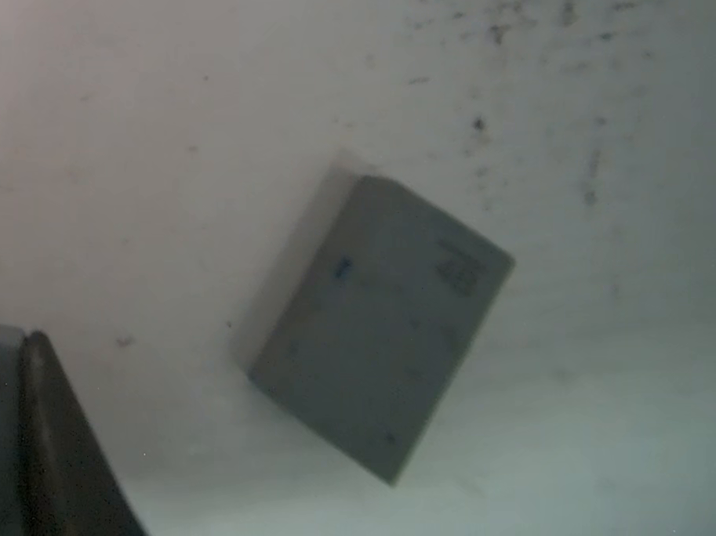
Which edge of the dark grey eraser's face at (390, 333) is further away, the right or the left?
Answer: the right edge
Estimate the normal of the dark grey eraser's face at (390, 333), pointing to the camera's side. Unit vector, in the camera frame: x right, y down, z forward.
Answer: (0.49, 0.21, -0.85)
